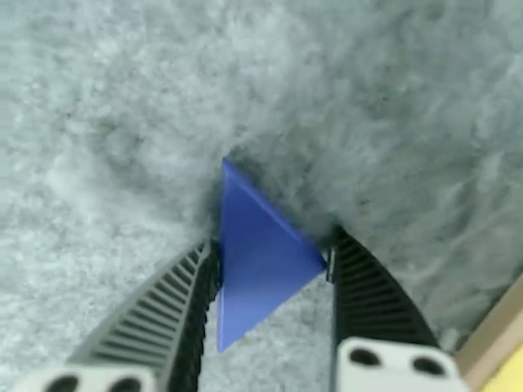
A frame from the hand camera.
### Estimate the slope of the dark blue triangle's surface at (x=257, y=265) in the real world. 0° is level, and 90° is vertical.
3°.

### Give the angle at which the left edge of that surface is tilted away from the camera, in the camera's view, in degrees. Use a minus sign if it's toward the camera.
-3

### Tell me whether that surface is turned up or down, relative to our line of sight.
Down.

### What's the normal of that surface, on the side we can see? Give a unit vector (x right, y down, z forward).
(0.05, 0.36, -0.93)

